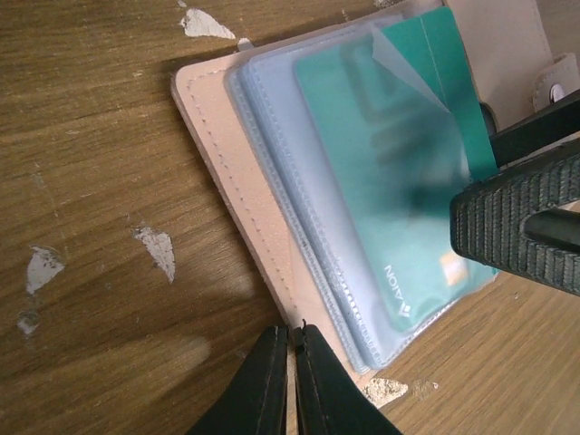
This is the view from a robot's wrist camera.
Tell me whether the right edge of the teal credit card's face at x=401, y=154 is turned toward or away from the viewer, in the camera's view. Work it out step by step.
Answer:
Normal (right, down, forward): x=0.33, y=0.07, z=-0.94
Result: away from the viewer
